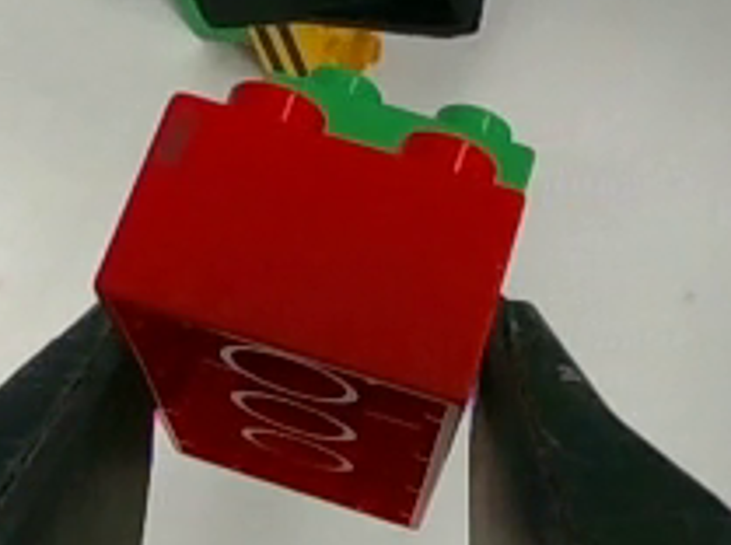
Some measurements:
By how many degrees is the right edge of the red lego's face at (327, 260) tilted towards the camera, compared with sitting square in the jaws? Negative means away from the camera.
0

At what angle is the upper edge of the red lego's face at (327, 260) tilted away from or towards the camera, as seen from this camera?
20 deg away from the camera

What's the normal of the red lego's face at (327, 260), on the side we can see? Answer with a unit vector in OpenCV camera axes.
[0.02, -0.34, -0.94]

